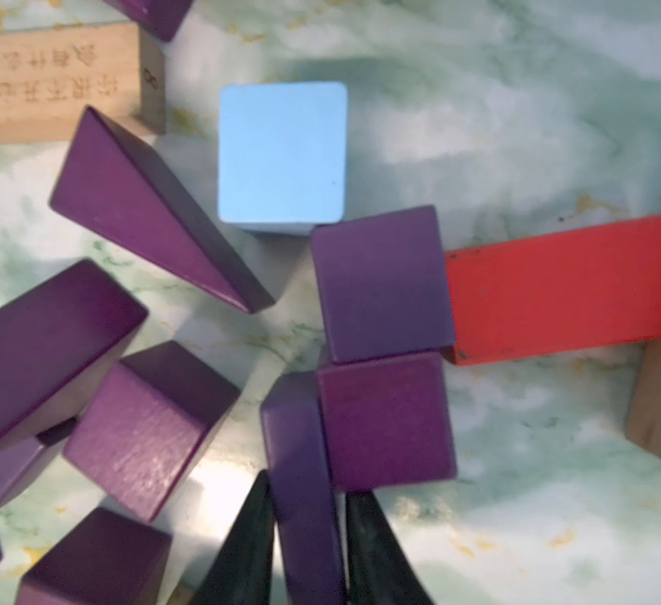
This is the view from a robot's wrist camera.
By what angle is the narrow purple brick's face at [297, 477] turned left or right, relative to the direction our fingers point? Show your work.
Normal (right, down, forward): (0.00, 0.06, -1.00)
Fingers: (-0.07, -0.46, 0.88)
Result: left by 5 degrees
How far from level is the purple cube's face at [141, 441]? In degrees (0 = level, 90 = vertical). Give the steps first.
Normal (right, down, forward): (0.06, 0.03, -1.00)
Up: (0.02, 0.05, -1.00)
Result: 3 degrees
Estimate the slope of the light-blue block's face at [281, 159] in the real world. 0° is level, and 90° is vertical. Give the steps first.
Normal (right, down, forward): (0.03, 0.10, -0.99)
Up: (0.02, 0.05, -1.00)
Result: 3 degrees
